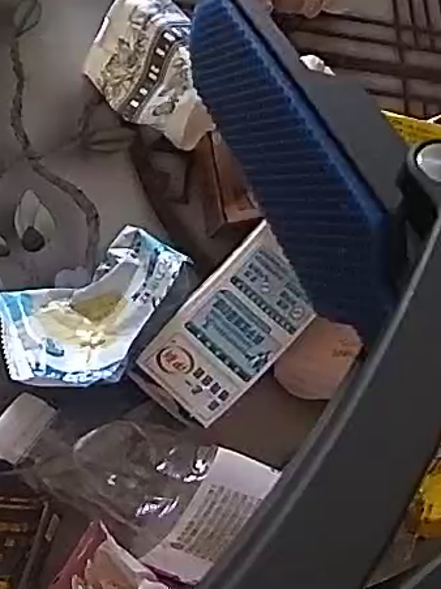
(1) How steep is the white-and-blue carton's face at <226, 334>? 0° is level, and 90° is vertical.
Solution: 13°.
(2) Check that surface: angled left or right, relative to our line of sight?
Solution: Right.
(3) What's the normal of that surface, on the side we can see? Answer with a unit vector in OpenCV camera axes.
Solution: (0.23, -0.14, -0.96)
